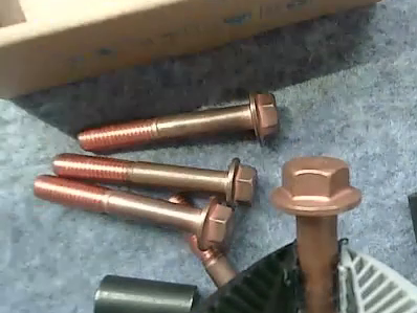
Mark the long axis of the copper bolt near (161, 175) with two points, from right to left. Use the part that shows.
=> (255, 186) and (53, 163)
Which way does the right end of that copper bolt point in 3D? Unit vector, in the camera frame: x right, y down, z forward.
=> [0.95, 0.11, -0.30]
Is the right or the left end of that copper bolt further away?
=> the left end
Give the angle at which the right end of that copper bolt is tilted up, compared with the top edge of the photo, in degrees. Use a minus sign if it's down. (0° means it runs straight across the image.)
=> -7
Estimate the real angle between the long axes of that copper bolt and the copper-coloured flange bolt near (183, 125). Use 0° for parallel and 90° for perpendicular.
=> 15°
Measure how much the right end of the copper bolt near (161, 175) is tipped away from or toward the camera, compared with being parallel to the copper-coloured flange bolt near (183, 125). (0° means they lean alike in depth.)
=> toward the camera by 2°
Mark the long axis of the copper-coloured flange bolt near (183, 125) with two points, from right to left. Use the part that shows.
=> (277, 111) and (78, 141)
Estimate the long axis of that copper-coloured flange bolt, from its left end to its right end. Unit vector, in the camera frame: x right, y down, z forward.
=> [0.95, -0.16, -0.25]
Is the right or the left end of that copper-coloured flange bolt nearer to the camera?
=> the right end
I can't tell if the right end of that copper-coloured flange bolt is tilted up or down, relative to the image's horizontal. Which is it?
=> up
